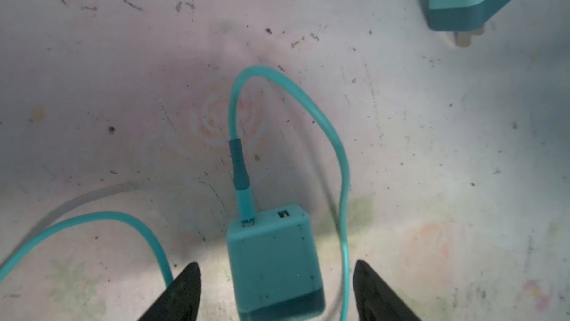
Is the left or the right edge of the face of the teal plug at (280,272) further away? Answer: The right edge
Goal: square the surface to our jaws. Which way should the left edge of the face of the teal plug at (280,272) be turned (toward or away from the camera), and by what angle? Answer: Turn it away from the camera by 8°
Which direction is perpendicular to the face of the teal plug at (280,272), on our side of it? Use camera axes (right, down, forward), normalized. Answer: x=0.19, y=0.00, z=-0.98
